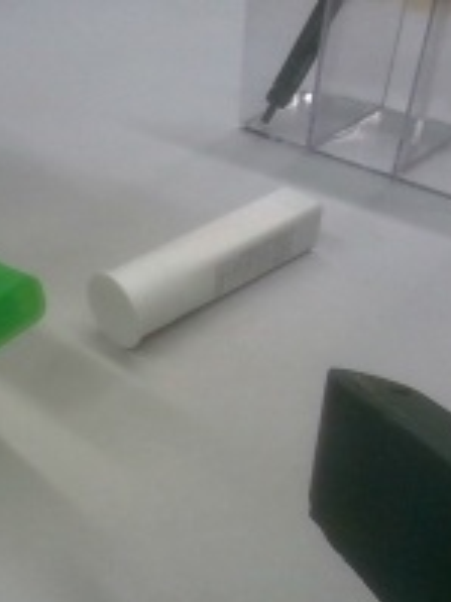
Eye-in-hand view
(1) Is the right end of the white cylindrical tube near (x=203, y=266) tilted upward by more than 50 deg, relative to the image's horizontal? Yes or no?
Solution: no
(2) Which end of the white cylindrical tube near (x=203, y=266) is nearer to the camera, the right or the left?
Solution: the left end
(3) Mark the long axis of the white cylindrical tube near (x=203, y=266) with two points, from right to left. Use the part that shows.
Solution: (x=321, y=209) and (x=94, y=318)
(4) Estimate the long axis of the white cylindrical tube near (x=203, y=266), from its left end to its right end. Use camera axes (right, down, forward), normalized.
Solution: (0.69, -0.36, 0.63)
